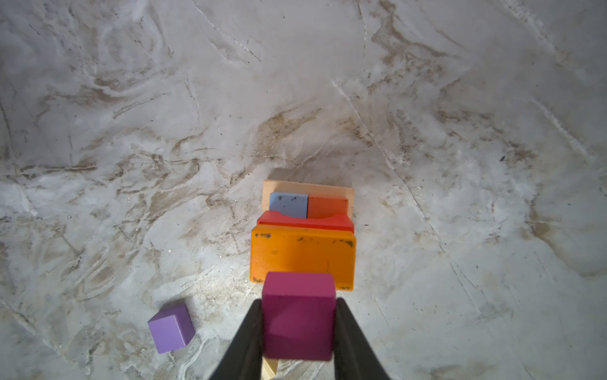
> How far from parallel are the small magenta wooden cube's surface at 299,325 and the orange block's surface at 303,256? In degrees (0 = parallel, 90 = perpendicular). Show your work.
Normal (right, down, forward): x=-0.01, y=0.12, z=-0.99
Other normal: x=-0.04, y=0.07, z=-1.00
Result: 3°
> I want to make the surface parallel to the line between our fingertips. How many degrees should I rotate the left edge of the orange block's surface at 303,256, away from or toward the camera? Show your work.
Normal (right, down, forward): x=-0.04, y=0.07, z=-1.00
Line between the fingertips: x=1.00, y=0.00, z=0.03
Result: Turn it 4° toward the camera
